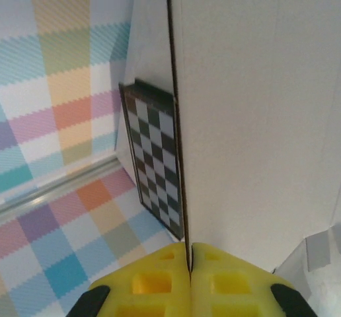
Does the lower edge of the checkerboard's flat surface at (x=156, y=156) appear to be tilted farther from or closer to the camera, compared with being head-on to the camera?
Farther from the camera.
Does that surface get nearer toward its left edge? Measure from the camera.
No.
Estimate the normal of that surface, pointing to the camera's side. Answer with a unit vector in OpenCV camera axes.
(-0.78, 0.40, -0.47)
